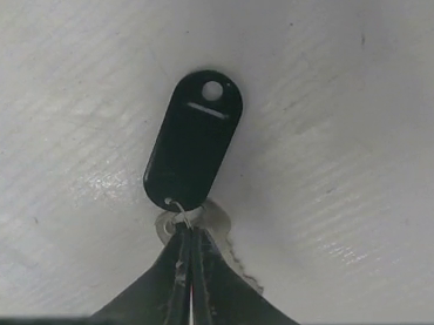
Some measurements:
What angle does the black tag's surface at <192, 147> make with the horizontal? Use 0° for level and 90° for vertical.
2 deg
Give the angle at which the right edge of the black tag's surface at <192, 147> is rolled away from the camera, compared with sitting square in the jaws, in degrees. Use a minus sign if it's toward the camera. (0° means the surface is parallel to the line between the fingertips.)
-1
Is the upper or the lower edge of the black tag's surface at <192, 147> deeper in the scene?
The lower edge
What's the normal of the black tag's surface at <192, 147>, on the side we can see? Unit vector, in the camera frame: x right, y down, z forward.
(0.02, 0.36, -0.93)
